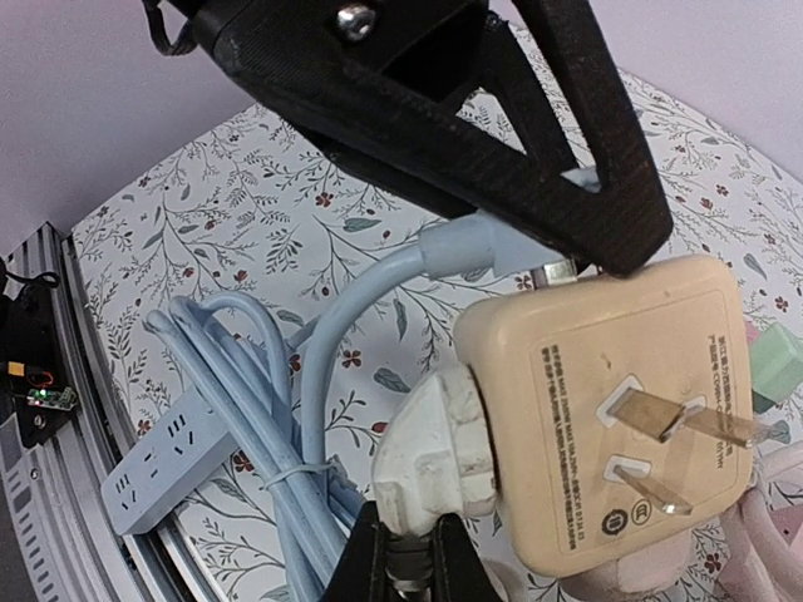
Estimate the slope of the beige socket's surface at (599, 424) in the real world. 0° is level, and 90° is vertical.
32°.
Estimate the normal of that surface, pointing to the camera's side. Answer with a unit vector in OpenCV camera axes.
[-0.10, 0.00, -0.99]
